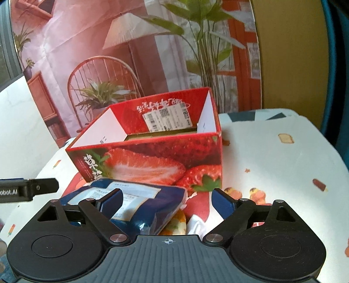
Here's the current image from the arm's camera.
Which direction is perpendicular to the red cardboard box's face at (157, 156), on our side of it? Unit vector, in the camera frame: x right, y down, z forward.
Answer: [-0.14, 0.57, -0.81]
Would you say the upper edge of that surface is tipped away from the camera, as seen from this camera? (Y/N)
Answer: N
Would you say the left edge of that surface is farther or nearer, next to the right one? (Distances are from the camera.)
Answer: Farther.
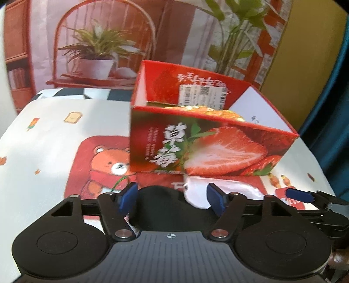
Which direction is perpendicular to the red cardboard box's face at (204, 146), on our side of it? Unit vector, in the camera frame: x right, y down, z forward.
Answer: [0.09, 0.68, -0.73]
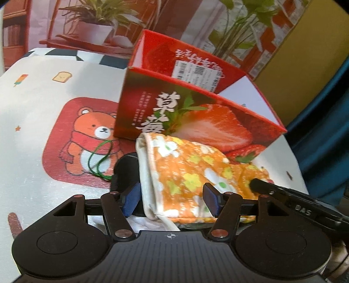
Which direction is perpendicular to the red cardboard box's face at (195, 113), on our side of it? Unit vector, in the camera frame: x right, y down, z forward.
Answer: [0.06, 0.77, -0.63]
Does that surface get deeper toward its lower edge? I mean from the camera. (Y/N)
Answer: Y
